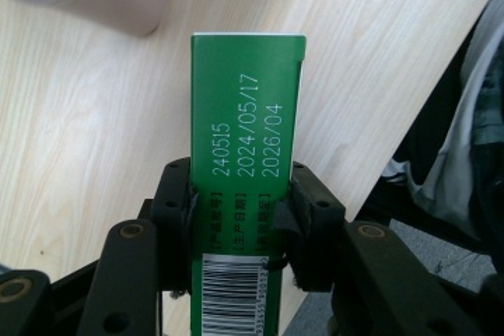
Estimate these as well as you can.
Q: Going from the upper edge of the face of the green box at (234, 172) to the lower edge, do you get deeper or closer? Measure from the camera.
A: deeper
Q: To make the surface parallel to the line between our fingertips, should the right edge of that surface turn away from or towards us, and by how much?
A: turn it 2 degrees away from us
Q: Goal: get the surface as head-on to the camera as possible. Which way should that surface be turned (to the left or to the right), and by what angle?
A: turn it 3 degrees to the left
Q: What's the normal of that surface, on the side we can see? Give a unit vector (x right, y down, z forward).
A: (0.11, 0.21, -0.97)
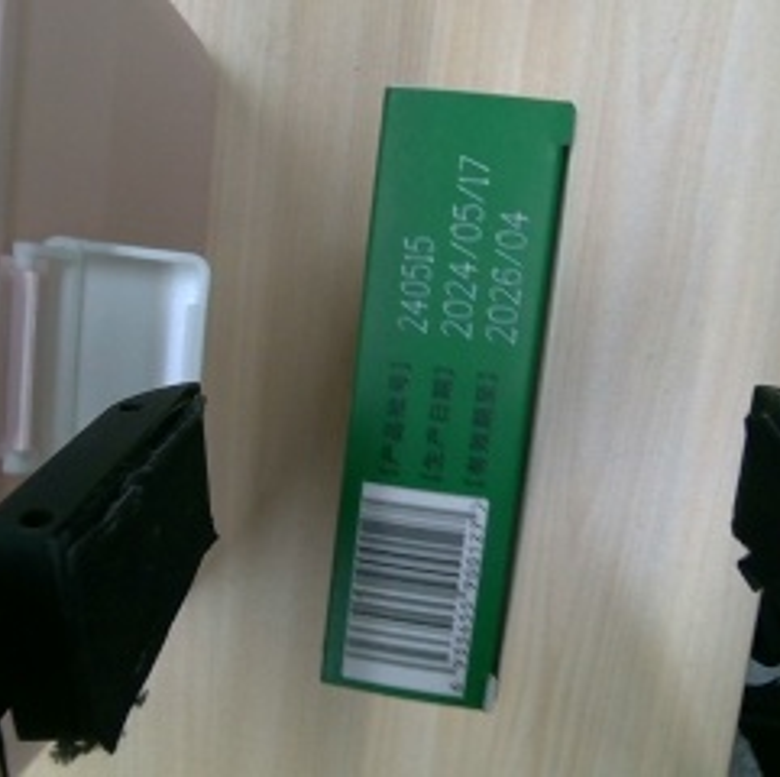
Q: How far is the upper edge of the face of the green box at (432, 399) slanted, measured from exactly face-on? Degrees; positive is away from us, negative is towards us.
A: -4
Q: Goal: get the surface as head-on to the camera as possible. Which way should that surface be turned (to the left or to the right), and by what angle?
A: turn it 2 degrees to the right
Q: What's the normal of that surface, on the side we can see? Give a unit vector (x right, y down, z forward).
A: (-0.10, 0.05, -0.99)
